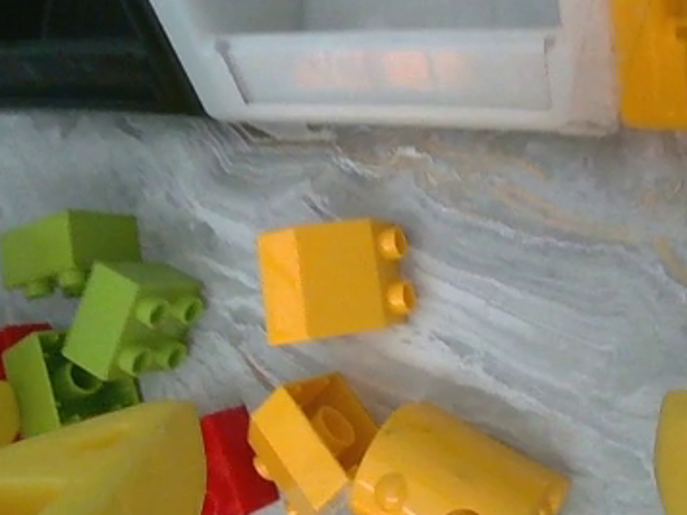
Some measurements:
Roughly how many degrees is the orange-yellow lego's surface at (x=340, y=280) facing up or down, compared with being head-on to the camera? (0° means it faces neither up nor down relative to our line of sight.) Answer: up by 5°
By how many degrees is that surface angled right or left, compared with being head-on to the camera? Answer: right by 17°
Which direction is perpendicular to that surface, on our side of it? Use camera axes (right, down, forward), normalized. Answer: (0.29, -0.11, -0.95)
